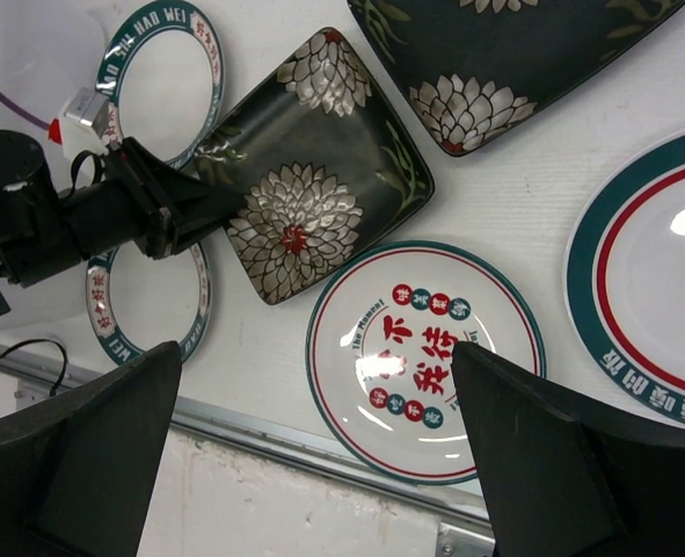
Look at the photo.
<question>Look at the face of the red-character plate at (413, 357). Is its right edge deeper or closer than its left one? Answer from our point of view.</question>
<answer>Closer</answer>
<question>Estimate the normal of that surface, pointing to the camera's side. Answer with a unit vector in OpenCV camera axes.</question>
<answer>[-0.42, 0.01, -0.91]</answer>
